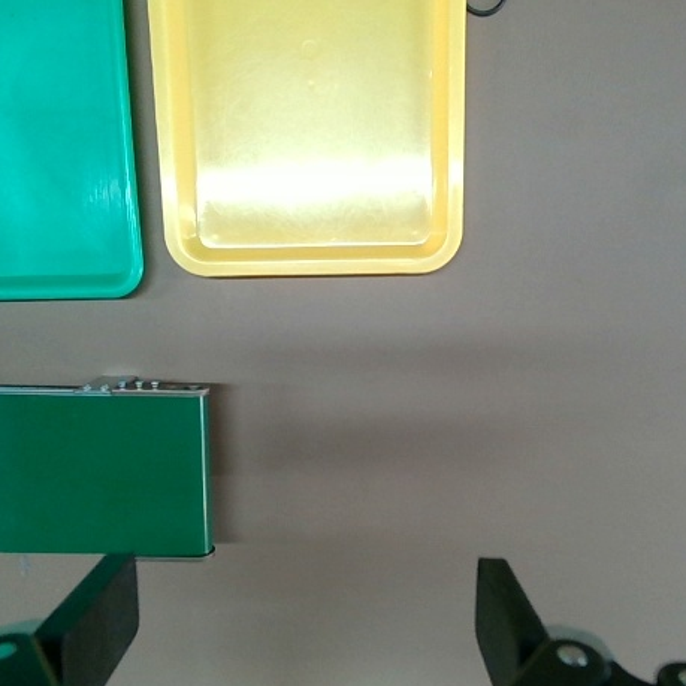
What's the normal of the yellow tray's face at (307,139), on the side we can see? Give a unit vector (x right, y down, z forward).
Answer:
x=-0.02, y=0.16, z=-0.99
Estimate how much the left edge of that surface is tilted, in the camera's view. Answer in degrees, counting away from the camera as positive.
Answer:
5
